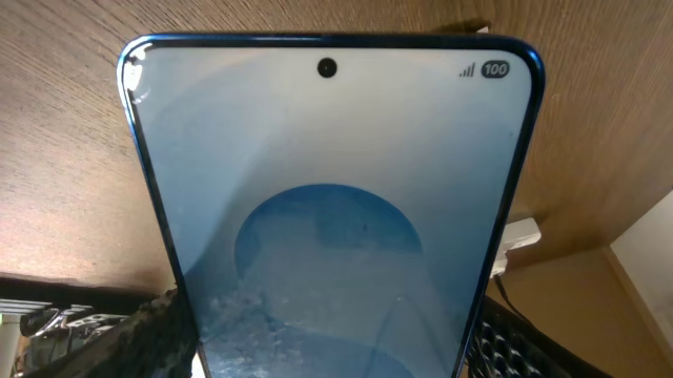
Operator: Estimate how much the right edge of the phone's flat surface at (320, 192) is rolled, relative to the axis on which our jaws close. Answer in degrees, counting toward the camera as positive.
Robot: 2
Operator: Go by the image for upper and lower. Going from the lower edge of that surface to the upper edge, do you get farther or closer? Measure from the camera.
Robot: closer
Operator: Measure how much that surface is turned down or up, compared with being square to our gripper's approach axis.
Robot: 2° down
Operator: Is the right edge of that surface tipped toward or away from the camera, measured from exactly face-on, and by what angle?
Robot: 5° toward the camera
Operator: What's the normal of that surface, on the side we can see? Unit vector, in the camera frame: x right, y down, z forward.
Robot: x=-0.04, y=0.47, z=-0.88
